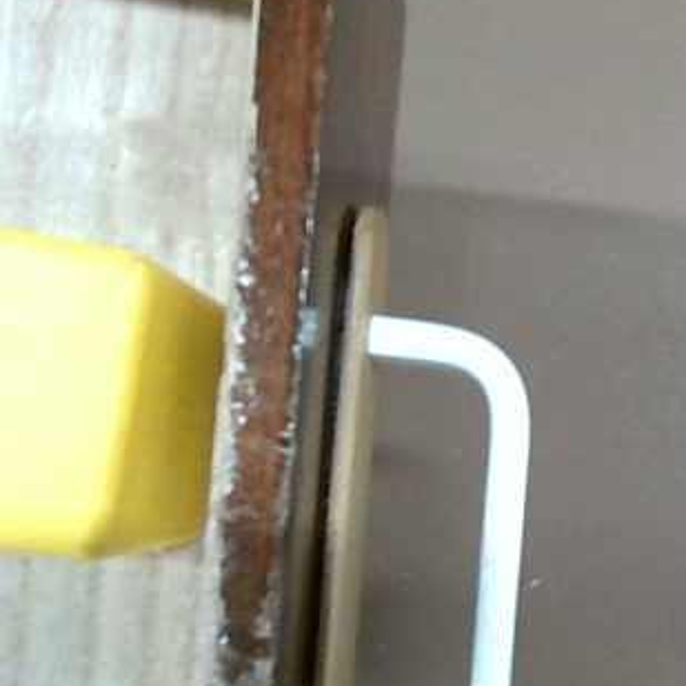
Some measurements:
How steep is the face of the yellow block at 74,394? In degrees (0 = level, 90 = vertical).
5 degrees
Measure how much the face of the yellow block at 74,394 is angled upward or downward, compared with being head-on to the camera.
6 degrees up
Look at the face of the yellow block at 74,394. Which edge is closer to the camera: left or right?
Right
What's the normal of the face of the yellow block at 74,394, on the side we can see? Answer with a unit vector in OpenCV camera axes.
(-0.16, -0.17, -0.97)
